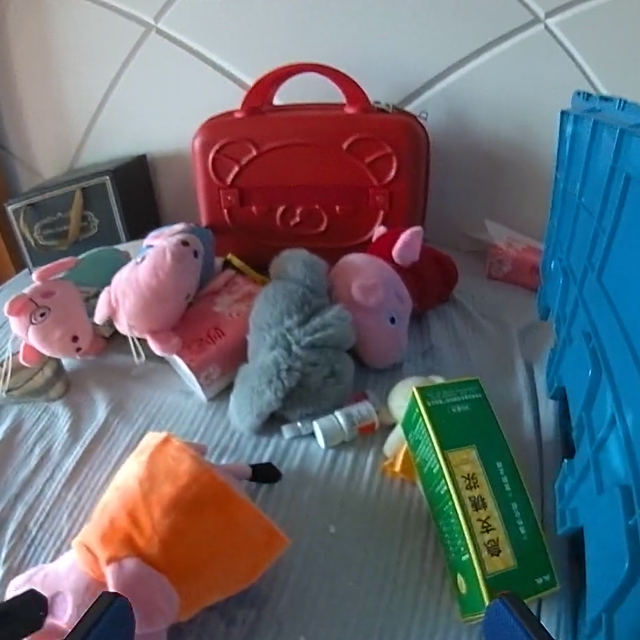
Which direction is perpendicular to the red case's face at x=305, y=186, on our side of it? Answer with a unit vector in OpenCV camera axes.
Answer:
(-0.15, 0.48, -0.86)
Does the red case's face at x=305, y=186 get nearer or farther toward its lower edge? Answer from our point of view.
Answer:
farther
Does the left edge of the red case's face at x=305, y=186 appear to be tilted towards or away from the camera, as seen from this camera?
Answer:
away
